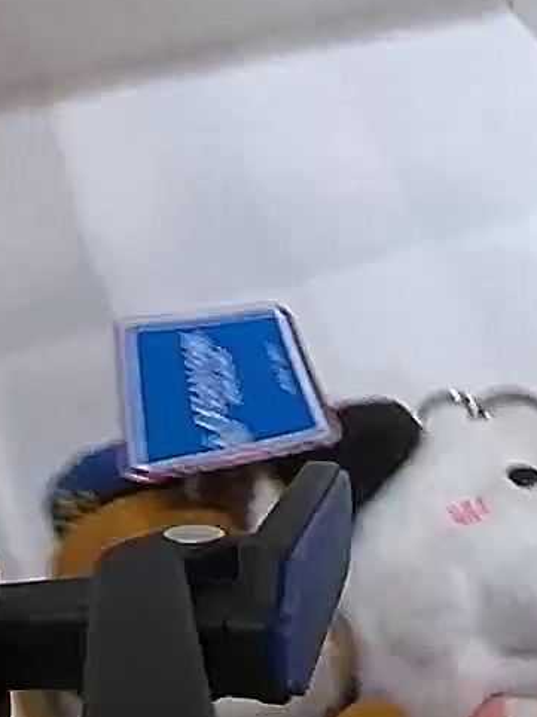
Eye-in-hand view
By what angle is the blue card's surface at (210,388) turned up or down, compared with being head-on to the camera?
53 degrees up
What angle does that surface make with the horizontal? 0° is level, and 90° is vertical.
25 degrees
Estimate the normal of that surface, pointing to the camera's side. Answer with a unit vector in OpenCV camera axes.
x=-0.09, y=-0.81, z=-0.58
